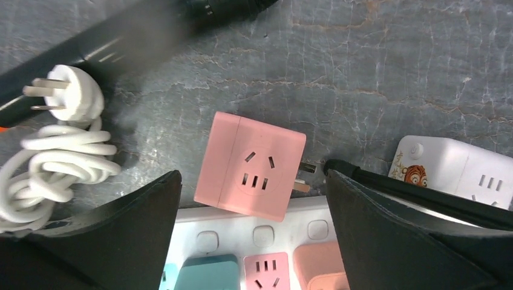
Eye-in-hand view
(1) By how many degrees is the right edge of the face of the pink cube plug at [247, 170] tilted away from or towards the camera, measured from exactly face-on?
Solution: 2° away.
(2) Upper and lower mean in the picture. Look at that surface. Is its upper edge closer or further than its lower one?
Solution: Closer.
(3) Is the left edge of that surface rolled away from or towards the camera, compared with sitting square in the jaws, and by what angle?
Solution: 4° towards.
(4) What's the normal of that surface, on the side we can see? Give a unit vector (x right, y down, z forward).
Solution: (0.06, 0.09, -0.99)
